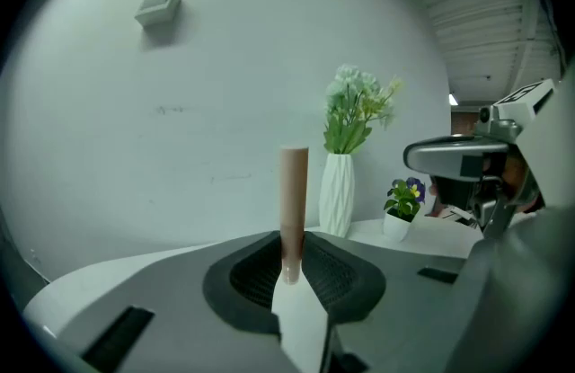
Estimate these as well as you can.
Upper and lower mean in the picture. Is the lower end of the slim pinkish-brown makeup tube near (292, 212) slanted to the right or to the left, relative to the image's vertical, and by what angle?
to the left by 1 deg

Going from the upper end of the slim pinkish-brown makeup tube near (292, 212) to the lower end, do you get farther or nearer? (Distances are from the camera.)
farther

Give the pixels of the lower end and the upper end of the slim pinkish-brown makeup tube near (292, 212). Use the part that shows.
(291, 283) and (293, 147)

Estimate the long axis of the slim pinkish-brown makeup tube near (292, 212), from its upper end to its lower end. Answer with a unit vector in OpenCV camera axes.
[0.01, 0.92, 0.39]

